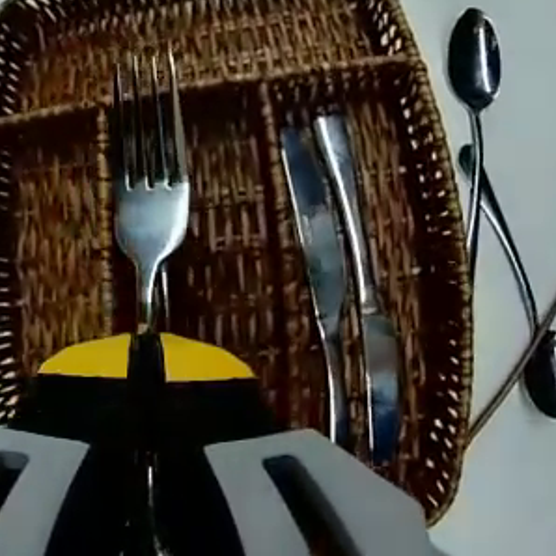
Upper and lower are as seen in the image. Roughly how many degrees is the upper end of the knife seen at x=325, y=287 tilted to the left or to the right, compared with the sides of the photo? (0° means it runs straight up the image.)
8° left
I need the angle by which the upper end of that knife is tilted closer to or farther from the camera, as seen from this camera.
7° closer
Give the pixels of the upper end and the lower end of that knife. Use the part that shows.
x=294, y=126 and x=337, y=447
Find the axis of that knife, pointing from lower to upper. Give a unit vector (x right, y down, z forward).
x=-0.16, y=-0.99, z=-0.05
